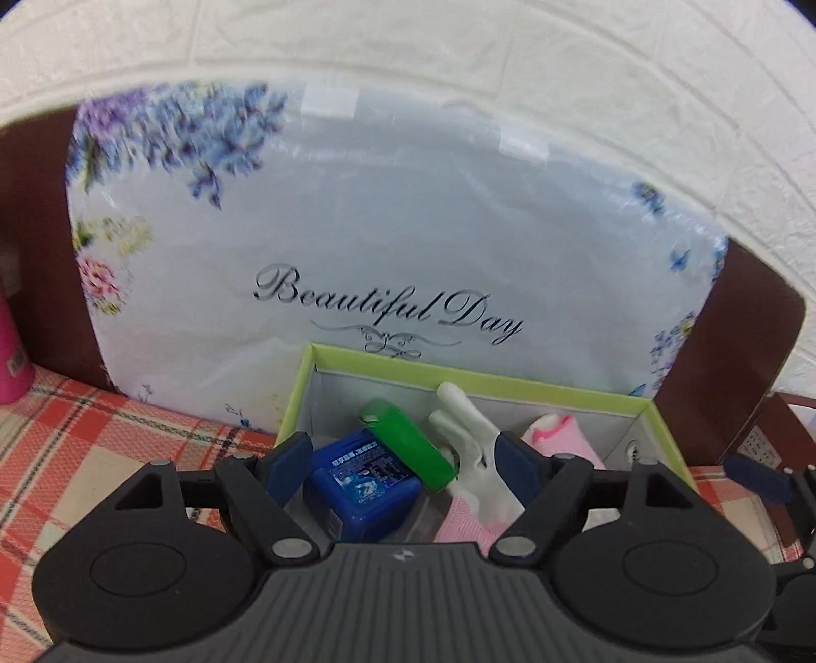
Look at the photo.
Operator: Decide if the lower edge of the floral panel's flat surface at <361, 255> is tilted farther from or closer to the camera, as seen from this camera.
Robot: farther
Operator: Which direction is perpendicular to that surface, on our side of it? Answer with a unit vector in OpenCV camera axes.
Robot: x=0.02, y=0.52, z=-0.85
